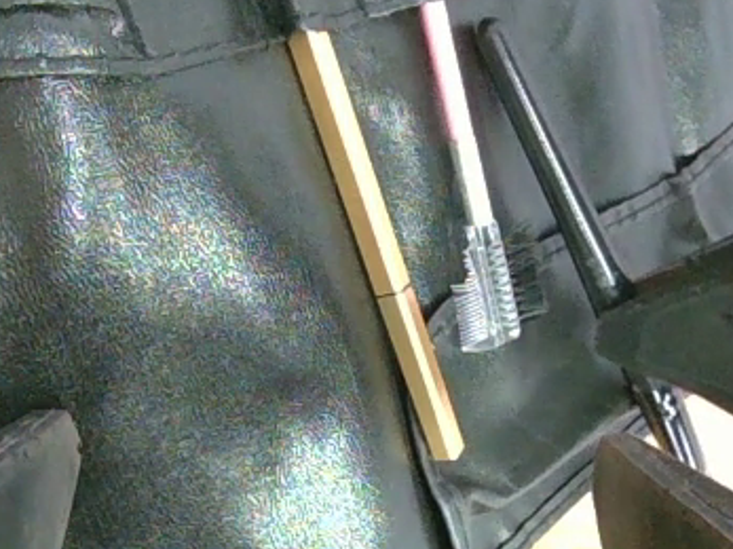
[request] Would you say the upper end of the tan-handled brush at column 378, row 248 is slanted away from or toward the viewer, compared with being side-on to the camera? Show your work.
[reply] Ends: upper column 304, row 30; lower column 450, row 460
Axis, lower to upper (right, down, forward): (-0.32, -0.92, -0.21)
Result: toward
